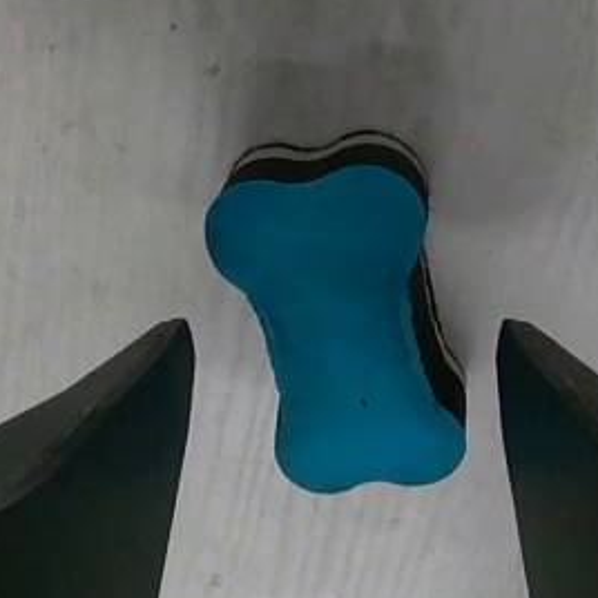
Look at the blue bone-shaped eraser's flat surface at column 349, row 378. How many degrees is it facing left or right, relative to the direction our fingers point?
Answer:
3° left.
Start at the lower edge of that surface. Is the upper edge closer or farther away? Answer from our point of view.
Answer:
Closer.
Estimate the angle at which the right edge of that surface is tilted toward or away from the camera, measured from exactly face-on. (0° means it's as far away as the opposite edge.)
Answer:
4° toward.
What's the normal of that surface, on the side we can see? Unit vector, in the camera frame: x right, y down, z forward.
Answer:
x=-0.11, y=0.49, z=-0.86
